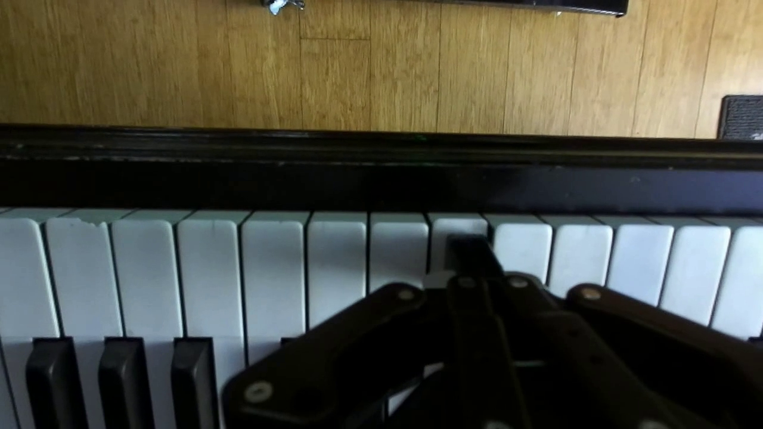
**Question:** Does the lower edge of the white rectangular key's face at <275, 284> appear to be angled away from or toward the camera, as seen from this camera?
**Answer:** Away.

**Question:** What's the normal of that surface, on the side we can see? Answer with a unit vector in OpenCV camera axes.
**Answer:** (0.04, 0.25, -0.97)

